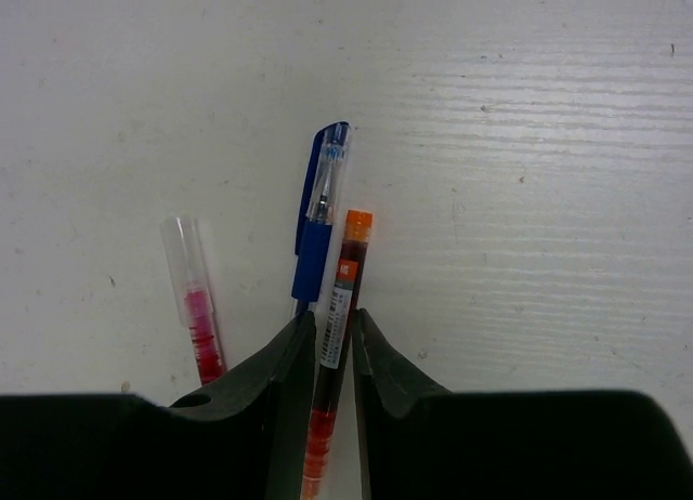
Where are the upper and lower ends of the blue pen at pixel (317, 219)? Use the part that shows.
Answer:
(334, 120) and (301, 315)
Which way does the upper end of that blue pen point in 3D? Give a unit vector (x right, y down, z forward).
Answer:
(0.17, -0.99, -0.02)
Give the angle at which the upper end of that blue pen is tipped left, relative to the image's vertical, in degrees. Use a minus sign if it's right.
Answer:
-10
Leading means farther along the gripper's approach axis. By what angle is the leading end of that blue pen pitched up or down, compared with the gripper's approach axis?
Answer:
up by 43°
